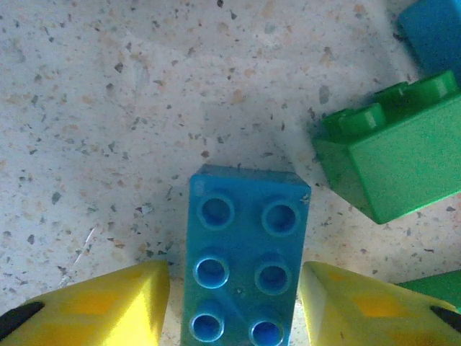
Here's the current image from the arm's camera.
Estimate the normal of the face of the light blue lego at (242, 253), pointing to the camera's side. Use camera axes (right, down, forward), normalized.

[-0.05, 0.18, -0.98]

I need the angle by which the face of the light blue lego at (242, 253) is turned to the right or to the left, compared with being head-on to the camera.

1 degree to the left.

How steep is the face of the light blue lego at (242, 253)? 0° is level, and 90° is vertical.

1 degree.

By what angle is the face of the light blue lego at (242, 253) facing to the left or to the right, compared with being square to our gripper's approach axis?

2 degrees to the left.

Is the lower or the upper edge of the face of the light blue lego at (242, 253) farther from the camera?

The lower edge.

